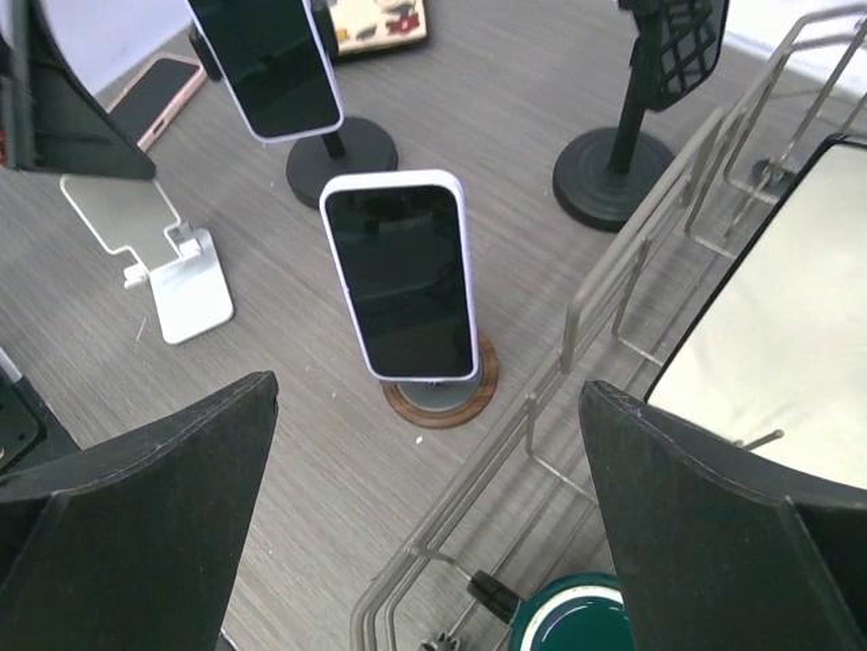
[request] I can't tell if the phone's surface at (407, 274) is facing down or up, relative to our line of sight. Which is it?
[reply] down
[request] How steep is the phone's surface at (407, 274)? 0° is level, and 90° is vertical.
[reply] 69 degrees
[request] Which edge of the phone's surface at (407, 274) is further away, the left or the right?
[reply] left
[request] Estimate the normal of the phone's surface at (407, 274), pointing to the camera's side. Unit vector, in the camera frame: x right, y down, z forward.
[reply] (-0.07, 0.69, -0.72)
